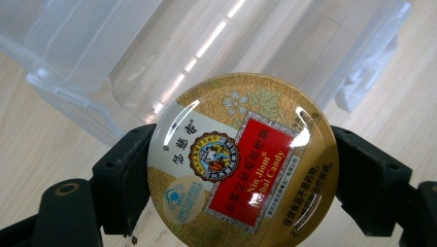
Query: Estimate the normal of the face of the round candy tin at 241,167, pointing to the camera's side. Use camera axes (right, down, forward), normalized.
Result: [-0.03, 0.05, -1.00]
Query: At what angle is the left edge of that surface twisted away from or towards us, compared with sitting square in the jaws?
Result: Away by 2°.
